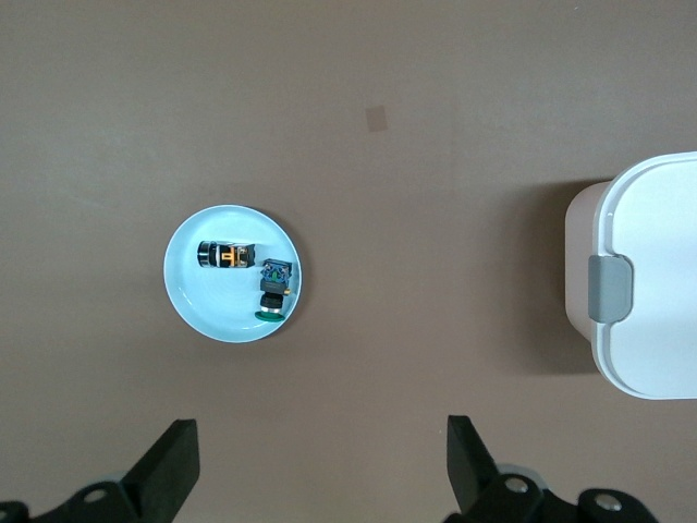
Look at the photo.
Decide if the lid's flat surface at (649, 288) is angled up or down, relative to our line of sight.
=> Down.
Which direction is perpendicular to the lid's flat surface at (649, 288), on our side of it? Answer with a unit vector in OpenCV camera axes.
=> [-0.07, 0.15, -0.99]
